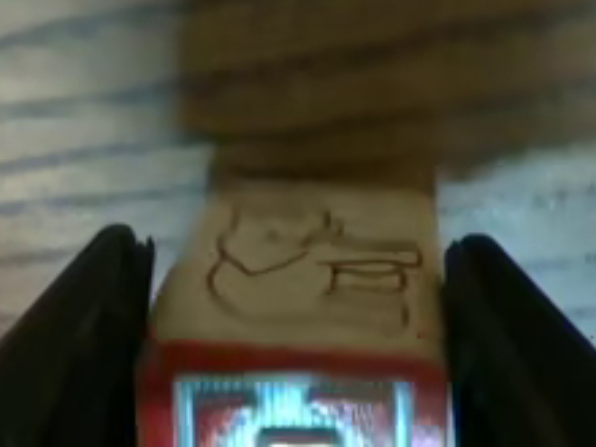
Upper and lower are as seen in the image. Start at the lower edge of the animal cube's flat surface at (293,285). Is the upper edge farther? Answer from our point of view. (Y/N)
Y
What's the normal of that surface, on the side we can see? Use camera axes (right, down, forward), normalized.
x=0.02, y=-0.92, z=-0.40
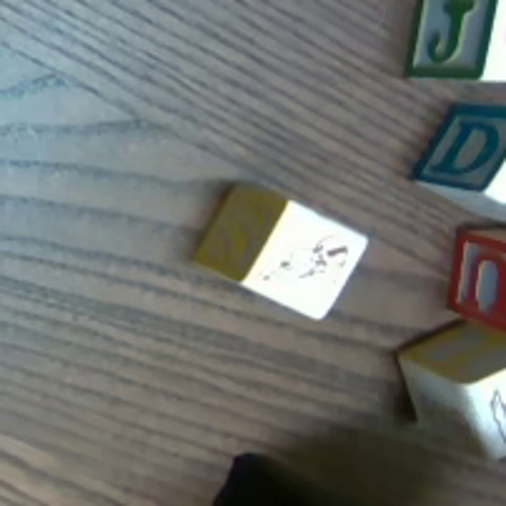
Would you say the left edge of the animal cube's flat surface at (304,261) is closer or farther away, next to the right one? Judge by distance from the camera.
Closer
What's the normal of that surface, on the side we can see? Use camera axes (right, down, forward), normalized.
x=0.53, y=0.24, z=-0.81
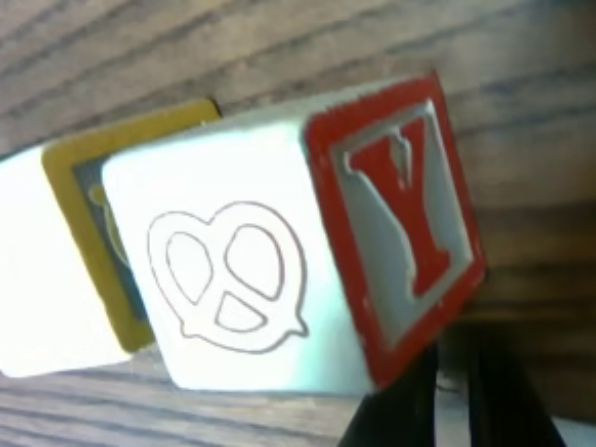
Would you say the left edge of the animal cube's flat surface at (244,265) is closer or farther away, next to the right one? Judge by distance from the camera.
Farther away
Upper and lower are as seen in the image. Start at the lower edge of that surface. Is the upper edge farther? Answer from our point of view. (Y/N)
N
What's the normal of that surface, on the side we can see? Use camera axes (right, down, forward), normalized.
x=-0.57, y=0.33, z=-0.75
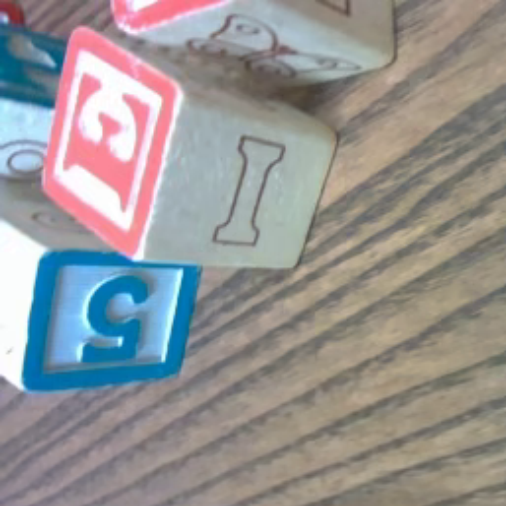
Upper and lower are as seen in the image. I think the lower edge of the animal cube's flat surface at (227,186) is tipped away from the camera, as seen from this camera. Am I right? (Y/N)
Y
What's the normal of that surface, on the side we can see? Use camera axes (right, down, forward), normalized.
x=0.55, y=0.41, z=-0.73
